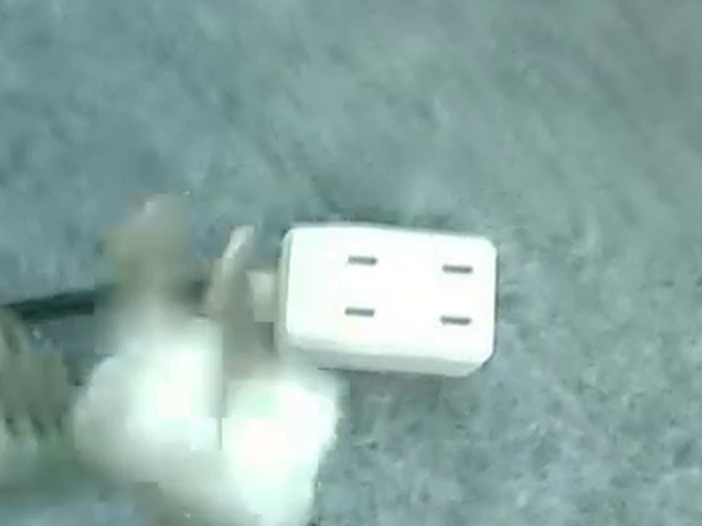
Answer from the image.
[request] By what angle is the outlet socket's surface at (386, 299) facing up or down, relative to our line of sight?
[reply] 20° up.
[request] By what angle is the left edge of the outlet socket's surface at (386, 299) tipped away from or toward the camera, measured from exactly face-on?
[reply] 10° toward the camera.
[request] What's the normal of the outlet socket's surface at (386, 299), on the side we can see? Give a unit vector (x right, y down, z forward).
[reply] (0.13, -0.38, -0.92)
